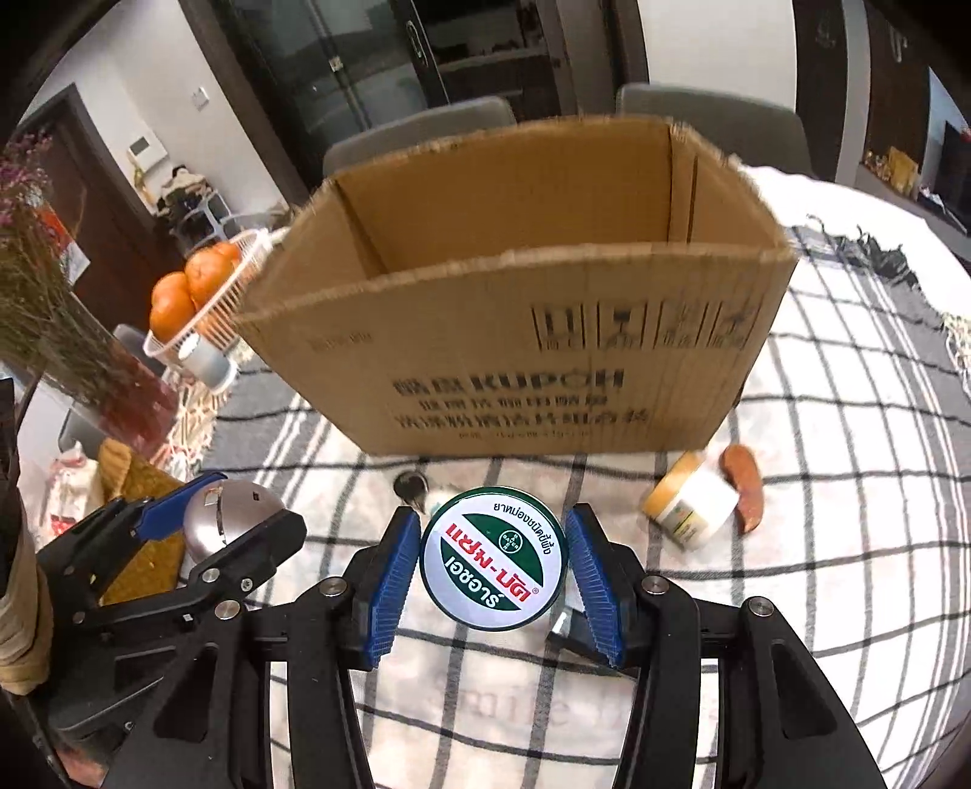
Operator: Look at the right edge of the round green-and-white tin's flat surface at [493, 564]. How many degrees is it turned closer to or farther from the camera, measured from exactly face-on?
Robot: 5 deg closer.
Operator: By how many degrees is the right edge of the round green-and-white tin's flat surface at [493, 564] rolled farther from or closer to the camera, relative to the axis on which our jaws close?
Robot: 6 deg closer.
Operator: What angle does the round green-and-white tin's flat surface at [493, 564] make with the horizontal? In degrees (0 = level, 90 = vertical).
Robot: 18 deg.
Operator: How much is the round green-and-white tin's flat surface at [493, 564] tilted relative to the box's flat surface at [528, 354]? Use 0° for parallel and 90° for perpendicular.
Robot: 75 deg.
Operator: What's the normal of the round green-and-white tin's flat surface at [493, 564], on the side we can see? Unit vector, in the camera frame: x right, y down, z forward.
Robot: [-0.11, -0.31, -0.95]
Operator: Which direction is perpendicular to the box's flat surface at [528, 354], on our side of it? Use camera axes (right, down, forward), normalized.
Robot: [-0.11, 0.84, -0.53]
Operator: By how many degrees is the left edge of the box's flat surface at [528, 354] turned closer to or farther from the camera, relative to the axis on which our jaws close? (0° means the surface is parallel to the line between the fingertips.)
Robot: 6 deg farther.
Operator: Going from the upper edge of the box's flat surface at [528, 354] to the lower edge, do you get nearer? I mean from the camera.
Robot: No.
